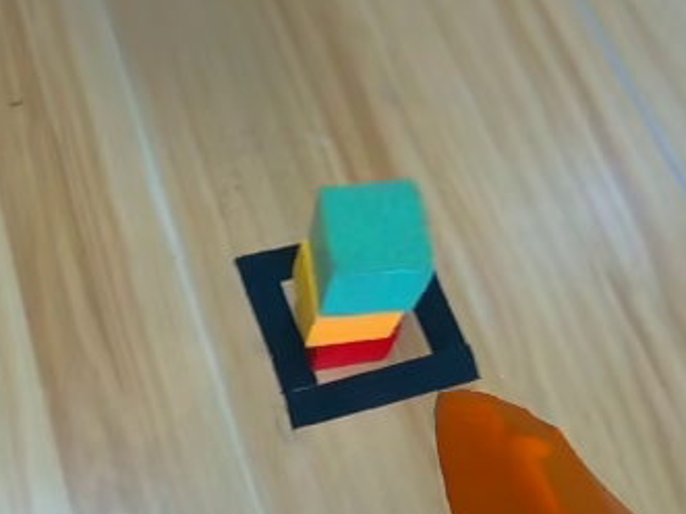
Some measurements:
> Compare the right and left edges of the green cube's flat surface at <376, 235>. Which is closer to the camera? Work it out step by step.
Normal (right, down, forward): x=0.15, y=-0.45, z=-0.88
Result: Left.
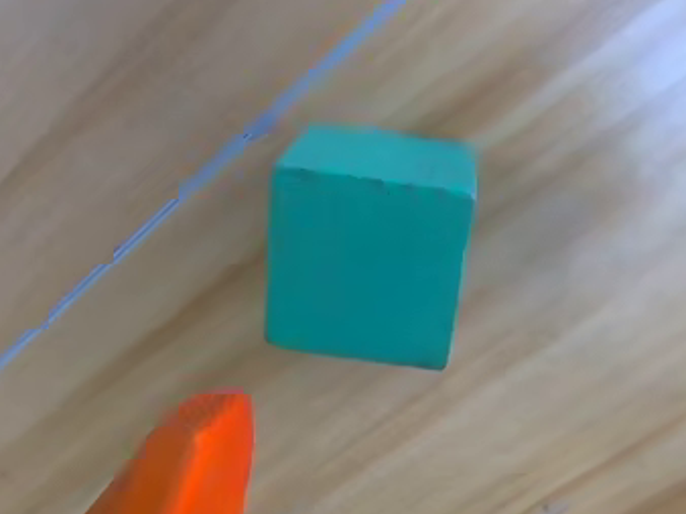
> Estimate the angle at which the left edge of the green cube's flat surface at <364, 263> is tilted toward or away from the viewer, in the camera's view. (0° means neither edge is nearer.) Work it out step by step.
Normal (right, down, forward): x=-0.14, y=0.34, z=-0.93
Result: 7 degrees away.
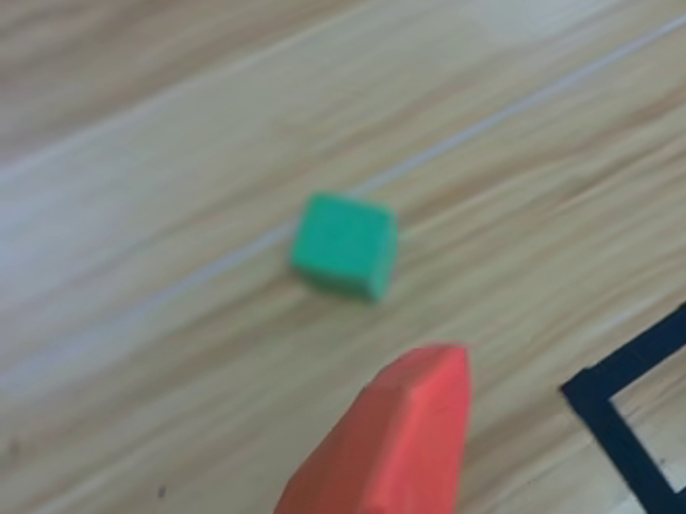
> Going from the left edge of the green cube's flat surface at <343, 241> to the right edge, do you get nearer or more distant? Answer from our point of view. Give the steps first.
Normal (right, down, forward): x=-0.17, y=-0.34, z=-0.93
Result: Nearer.
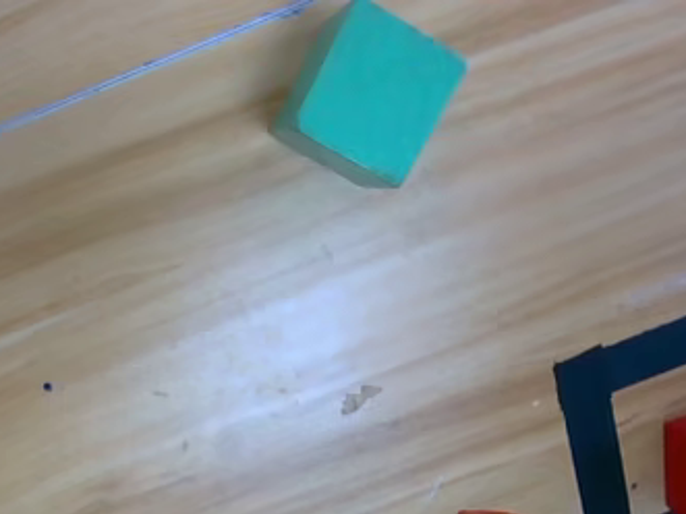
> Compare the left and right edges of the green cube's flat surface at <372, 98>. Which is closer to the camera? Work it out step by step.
Normal (right, down, forward): x=0.25, y=0.09, z=-0.97
Result: Left.
